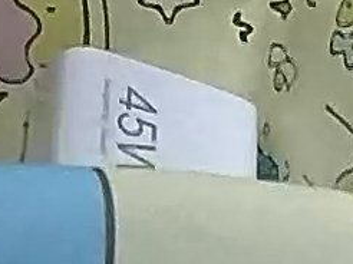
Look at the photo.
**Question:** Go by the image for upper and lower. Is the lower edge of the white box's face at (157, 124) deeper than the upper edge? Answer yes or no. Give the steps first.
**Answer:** Normal (right, down, forward): x=0.43, y=-0.39, z=-0.82
Result: no

